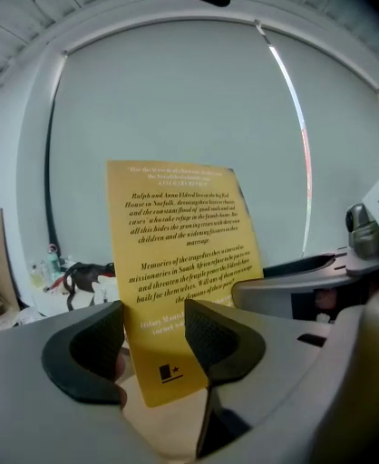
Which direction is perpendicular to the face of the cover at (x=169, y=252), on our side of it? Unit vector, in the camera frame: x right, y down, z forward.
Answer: [0.48, -0.25, -0.84]
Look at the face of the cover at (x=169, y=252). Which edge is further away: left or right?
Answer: The right edge
